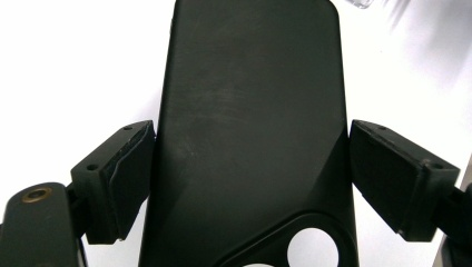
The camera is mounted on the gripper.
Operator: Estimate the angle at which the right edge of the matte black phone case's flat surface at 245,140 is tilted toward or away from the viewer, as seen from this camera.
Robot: away by 7°
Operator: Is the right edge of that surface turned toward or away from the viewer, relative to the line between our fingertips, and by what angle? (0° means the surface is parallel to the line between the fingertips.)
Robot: away by 5°
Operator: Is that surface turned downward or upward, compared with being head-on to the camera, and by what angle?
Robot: up by 13°
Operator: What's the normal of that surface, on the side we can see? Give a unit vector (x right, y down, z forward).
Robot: (0.08, -0.25, -0.97)
